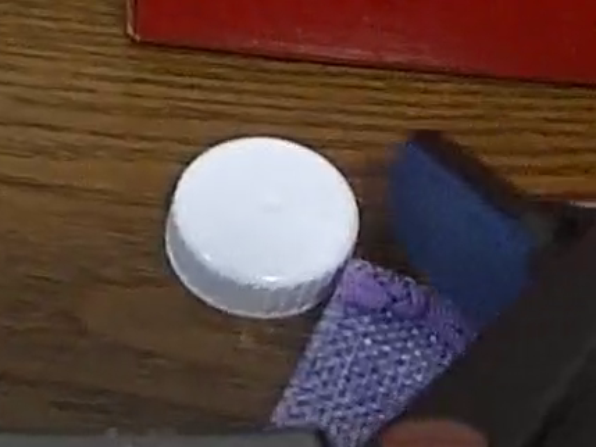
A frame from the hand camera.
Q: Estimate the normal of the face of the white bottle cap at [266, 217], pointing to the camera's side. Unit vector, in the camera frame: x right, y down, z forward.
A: x=0.15, y=-0.56, z=-0.82
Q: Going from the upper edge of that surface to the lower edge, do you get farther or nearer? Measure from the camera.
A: nearer
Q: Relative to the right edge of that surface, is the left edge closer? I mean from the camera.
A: yes
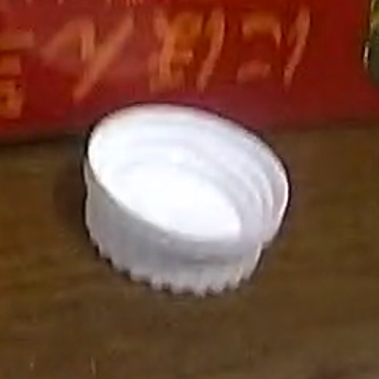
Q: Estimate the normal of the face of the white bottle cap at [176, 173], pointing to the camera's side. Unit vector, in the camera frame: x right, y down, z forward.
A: x=0.22, y=-0.77, z=-0.59
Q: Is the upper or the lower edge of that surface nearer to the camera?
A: lower
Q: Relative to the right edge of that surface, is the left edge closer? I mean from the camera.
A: yes
